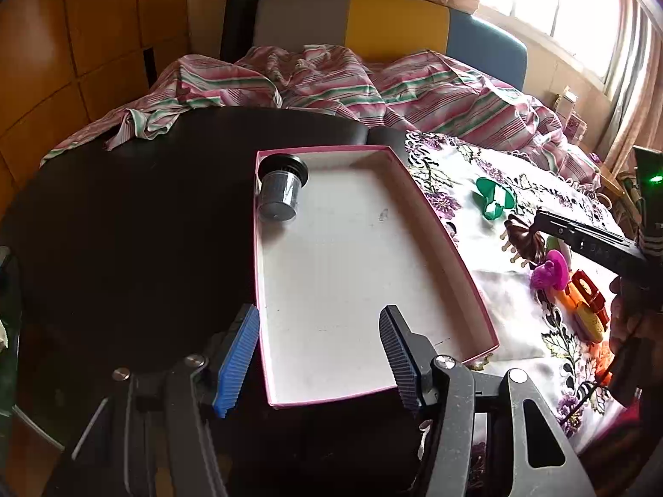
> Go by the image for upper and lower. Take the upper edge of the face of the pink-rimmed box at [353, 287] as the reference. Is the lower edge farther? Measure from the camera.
nope
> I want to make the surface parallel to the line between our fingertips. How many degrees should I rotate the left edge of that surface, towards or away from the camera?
turn it away from the camera by 1 degree
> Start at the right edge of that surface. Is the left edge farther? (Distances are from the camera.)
nope
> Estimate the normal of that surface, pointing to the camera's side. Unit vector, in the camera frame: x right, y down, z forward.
[0.08, -0.61, -0.78]
